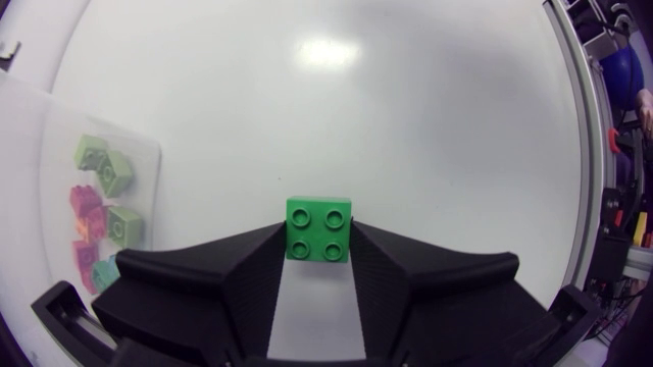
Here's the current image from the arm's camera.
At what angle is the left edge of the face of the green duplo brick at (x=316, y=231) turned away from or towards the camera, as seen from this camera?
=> 5 deg away
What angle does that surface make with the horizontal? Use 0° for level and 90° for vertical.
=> 2 deg
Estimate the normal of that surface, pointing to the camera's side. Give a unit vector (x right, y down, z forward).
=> (-0.04, 0.05, -1.00)
